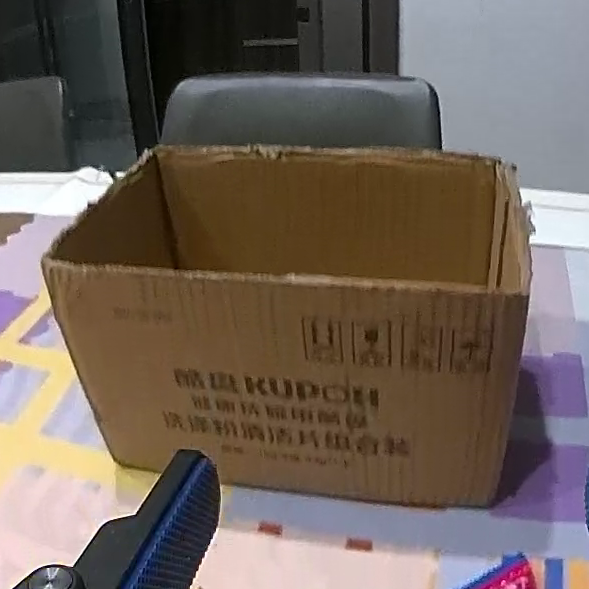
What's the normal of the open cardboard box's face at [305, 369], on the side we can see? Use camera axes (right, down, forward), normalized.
(-0.24, 0.57, -0.78)
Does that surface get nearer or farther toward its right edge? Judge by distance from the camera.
Nearer.
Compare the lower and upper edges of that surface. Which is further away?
The lower edge.
